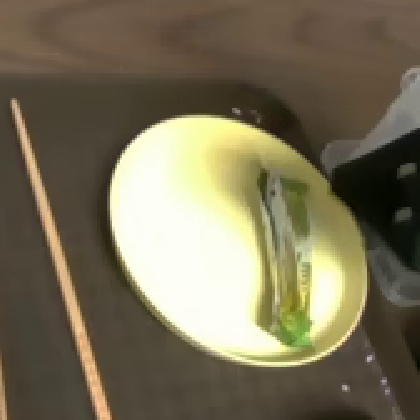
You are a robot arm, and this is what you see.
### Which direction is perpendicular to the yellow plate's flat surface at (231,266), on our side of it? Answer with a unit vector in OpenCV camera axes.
[0.42, -0.51, -0.75]

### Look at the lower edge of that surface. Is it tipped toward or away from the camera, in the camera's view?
Toward the camera.

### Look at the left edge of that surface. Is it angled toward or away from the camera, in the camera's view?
Toward the camera.

